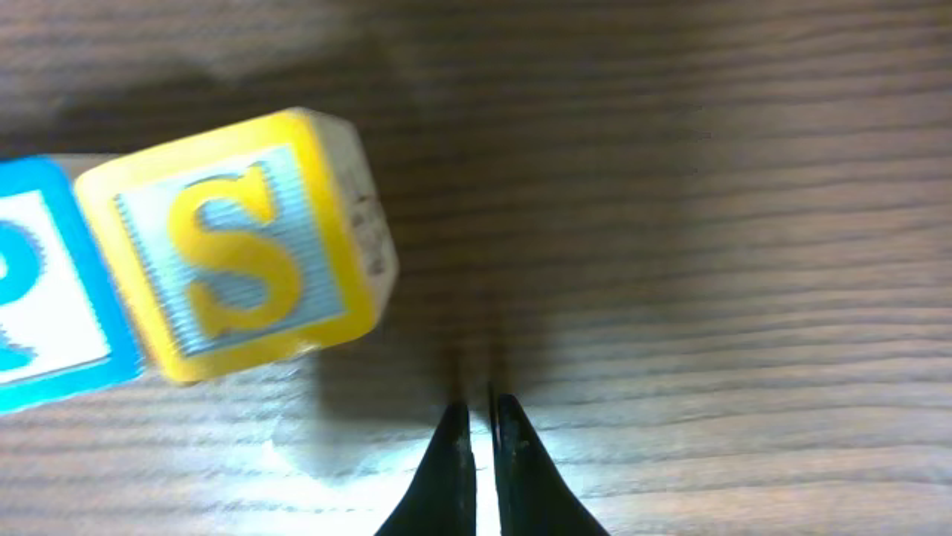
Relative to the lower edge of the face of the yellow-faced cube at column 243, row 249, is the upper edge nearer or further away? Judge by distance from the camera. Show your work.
Normal (right, down, forward): [0.07, 0.23, -0.97]
Result: nearer
